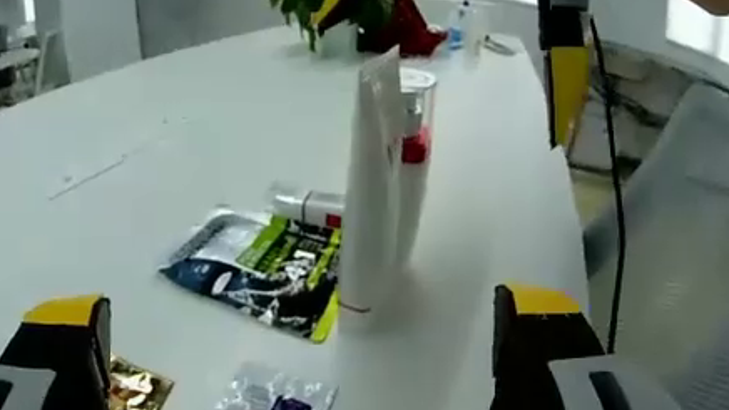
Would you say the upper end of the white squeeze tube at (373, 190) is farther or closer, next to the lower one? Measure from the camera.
Closer
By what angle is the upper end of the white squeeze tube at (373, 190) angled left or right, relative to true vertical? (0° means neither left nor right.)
Left by 1 degree
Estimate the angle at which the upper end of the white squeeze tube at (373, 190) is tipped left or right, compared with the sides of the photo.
Right by 5 degrees
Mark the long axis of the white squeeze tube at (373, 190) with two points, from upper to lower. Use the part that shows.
(380, 48) and (357, 330)
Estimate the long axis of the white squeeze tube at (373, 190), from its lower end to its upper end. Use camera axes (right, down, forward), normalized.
x=0.05, y=-0.81, z=-0.59
